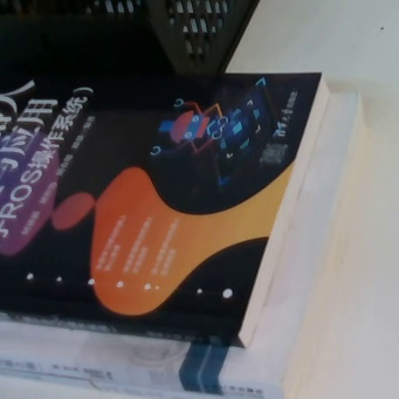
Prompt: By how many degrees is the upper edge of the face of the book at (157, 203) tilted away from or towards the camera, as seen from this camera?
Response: away from the camera by 38°

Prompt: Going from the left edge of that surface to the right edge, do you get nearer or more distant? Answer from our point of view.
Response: nearer

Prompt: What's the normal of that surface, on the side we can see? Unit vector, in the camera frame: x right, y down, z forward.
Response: x=-0.33, y=-0.57, z=-0.75

